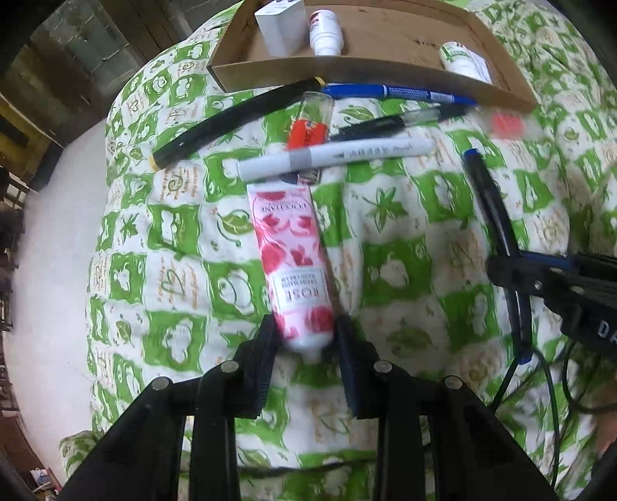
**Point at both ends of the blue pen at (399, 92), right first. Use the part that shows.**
(475, 105) and (321, 92)

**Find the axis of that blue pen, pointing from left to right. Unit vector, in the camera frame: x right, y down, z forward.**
x=0.99, y=-0.06, z=-0.10

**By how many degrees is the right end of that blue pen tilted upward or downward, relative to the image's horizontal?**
downward by 5 degrees

